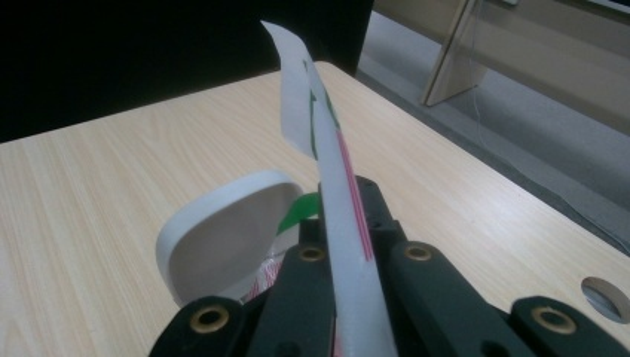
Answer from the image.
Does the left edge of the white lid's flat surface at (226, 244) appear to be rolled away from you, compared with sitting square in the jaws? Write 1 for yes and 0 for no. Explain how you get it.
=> Normal (right, down, forward): (0.67, 0.59, -0.45)
Line between the fingertips: (1.00, 0.01, 0.01)
Result: 0
